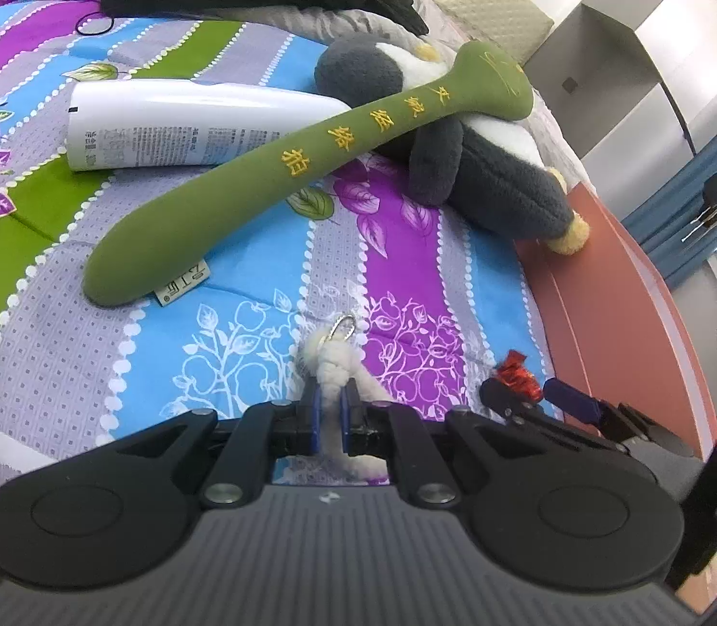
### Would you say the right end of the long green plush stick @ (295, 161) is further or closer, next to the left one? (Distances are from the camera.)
Further.

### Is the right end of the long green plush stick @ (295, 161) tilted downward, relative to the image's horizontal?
Nope.

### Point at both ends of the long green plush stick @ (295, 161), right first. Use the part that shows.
(524, 70) and (86, 295)

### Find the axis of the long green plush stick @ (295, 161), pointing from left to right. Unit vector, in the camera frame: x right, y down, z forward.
[0.68, -0.59, 0.43]

